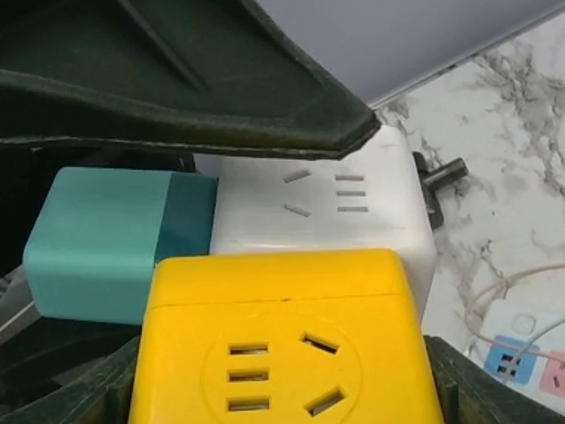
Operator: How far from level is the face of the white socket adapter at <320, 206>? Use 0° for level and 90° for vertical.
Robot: 21°.
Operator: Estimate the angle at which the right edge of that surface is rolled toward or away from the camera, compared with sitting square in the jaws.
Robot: Away by 2°.
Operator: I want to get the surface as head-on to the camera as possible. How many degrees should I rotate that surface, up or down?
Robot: Turn it down by 45°.
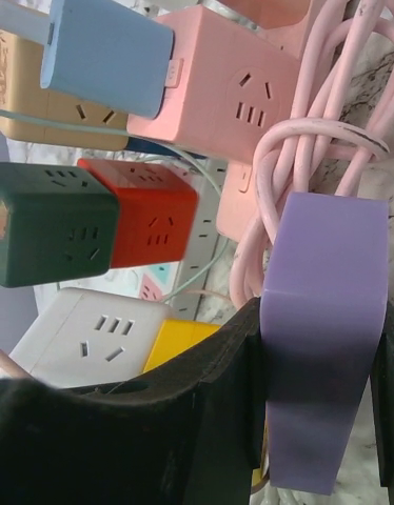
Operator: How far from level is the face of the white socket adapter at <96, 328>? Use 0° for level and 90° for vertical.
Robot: 64°.
